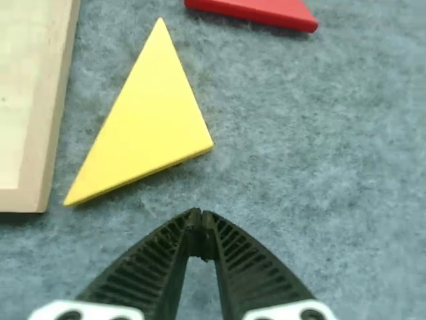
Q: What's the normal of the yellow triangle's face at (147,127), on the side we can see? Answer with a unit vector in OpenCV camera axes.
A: x=0.04, y=-0.16, z=-0.99
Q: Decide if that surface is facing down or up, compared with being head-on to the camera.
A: Up
